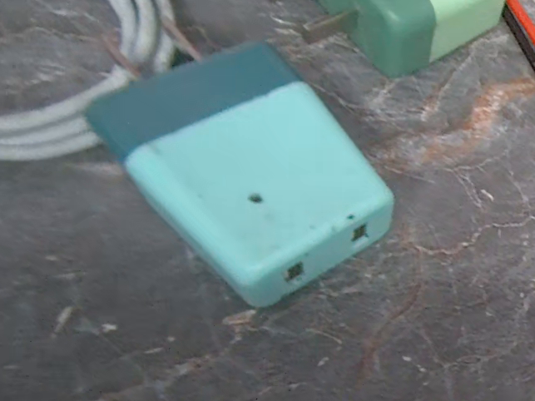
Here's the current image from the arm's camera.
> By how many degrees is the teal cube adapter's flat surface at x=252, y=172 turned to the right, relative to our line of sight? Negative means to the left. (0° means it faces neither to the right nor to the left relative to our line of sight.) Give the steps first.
Normal (right, down, forward): x=-0.04, y=-0.39, z=-0.92
Result: -3
